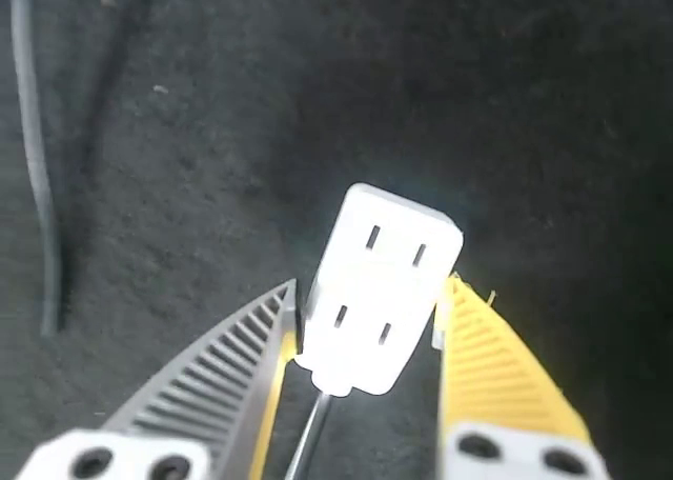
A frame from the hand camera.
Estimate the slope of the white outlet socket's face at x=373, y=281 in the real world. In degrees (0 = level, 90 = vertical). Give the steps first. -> Normal (right, down, forward): x=-0.06, y=0.25, z=-0.97
Up: x=-0.02, y=0.29, z=-0.96
Result: 3 degrees
